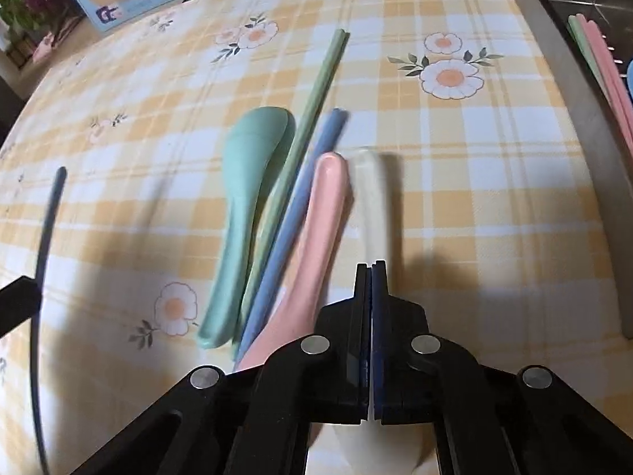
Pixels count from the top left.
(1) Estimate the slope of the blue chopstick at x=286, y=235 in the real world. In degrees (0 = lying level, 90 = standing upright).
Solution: 2°
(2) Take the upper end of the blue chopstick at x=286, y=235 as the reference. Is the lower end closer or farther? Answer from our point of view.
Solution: Closer
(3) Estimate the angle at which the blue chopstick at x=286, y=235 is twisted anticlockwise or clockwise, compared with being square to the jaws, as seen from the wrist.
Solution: Clockwise by 19°
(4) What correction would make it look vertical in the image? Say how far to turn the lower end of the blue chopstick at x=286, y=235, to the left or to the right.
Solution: Turn it right by 20°
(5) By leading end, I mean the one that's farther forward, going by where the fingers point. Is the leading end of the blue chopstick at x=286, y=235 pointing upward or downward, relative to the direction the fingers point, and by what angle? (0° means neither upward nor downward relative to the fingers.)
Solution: Up by 45°
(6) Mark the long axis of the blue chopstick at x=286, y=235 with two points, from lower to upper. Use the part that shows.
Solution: x=242, y=365 and x=337, y=107
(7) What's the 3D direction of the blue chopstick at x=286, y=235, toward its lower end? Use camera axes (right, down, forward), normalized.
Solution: [-0.30, 0.89, -0.33]
